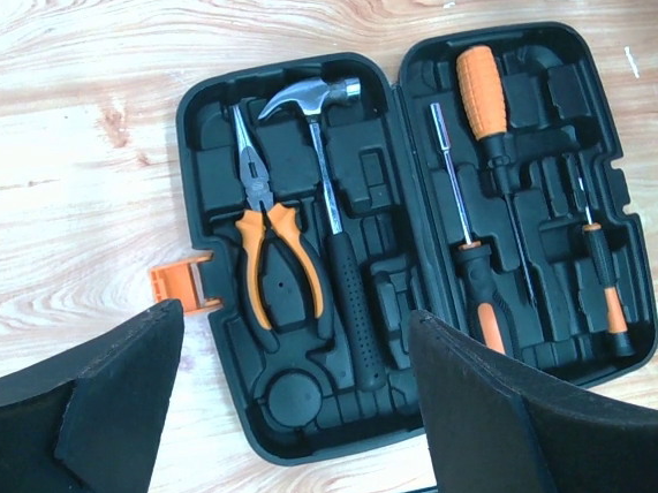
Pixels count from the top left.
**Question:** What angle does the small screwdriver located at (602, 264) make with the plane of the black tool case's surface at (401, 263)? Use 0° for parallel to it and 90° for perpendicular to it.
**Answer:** 3°

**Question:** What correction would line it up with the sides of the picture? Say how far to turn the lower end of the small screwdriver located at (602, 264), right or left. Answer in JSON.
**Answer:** {"turn": "left", "degrees": 15}

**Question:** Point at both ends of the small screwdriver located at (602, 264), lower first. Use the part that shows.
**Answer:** (627, 356) and (578, 176)

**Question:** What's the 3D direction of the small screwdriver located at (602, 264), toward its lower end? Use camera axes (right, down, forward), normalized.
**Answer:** [0.22, 0.97, -0.08]

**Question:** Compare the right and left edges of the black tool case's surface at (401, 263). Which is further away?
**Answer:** the right edge

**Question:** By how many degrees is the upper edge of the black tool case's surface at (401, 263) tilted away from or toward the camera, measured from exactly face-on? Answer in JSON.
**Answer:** {"direction": "away", "degrees": 2}

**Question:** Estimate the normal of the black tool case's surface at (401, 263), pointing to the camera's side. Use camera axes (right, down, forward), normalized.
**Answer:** [0.17, -0.06, -0.98]

